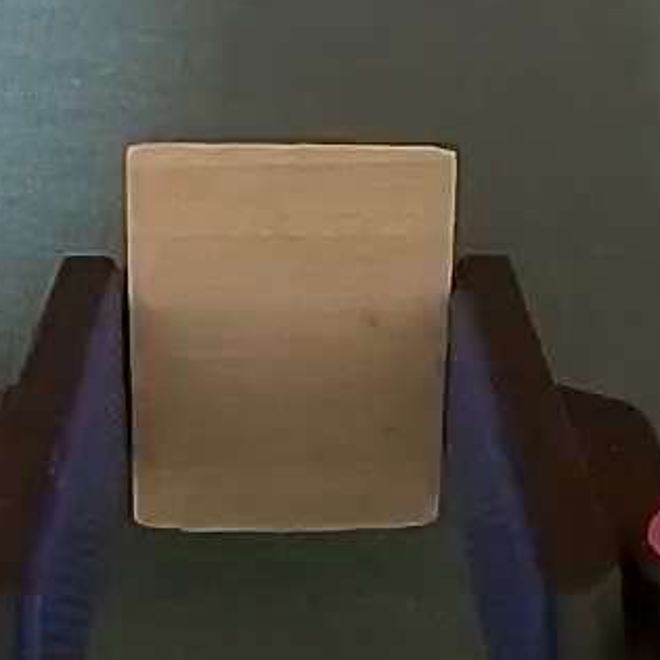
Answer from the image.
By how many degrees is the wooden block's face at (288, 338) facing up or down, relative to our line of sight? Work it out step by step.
Normal (right, down, forward): (-0.02, 0.32, -0.95)
Result: 19° down
